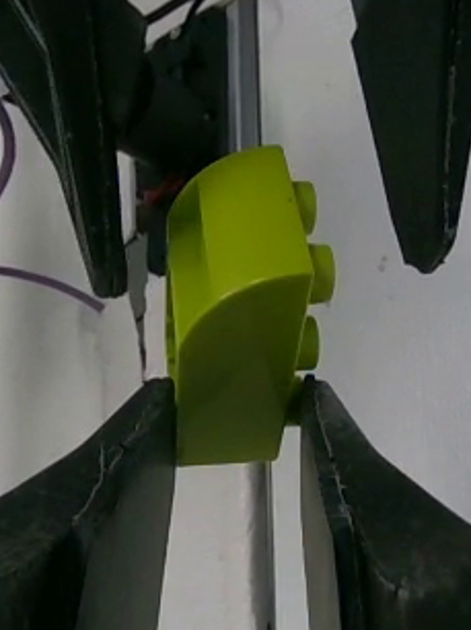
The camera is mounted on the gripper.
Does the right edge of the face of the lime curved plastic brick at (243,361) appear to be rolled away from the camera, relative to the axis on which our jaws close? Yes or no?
Yes.
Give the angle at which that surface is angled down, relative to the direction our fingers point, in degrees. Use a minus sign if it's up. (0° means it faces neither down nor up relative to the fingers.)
1
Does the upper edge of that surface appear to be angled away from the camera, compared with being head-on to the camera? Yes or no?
No.
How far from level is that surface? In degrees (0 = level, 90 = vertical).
81°.
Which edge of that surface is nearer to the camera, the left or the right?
Left.
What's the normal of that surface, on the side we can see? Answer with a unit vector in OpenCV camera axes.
(0.13, 0.79, -0.61)
